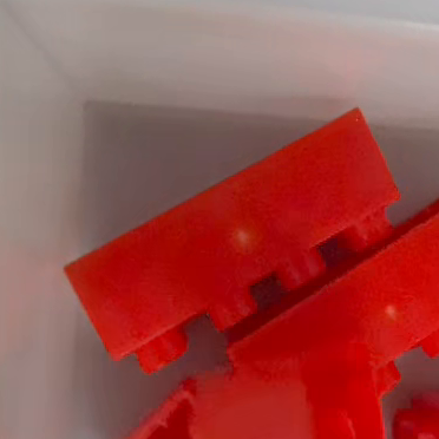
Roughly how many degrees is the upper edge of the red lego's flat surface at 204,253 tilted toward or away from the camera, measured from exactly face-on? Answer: 1 deg away.
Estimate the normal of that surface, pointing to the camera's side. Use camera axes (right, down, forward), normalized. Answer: (-0.02, -0.05, -1.00)
